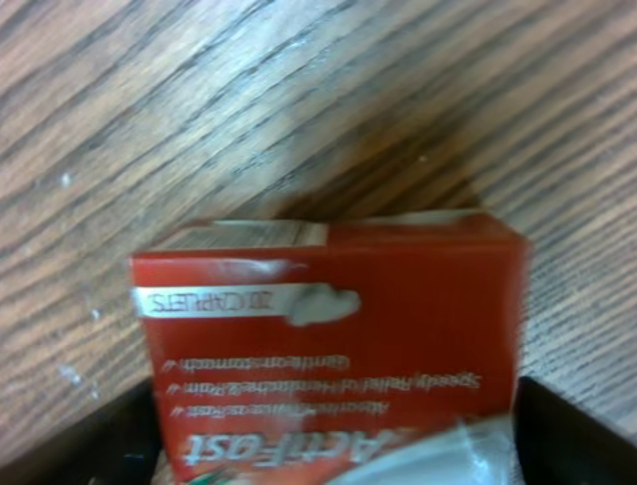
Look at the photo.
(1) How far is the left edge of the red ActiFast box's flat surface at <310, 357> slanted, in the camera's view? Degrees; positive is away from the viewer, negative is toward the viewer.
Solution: 7
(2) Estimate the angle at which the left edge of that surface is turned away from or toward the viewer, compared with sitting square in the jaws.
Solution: 3 deg away
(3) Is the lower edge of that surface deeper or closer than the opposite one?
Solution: deeper
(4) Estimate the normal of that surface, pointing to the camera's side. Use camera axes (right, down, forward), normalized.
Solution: (-0.09, 0.27, -0.96)
